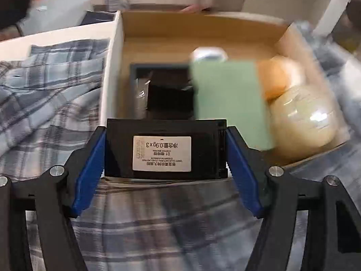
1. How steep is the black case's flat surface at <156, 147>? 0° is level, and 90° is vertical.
17 deg
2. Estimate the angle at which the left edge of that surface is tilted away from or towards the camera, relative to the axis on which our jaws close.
3 deg away from the camera
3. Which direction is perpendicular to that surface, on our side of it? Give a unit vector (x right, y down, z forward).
(0.03, -0.13, -0.99)
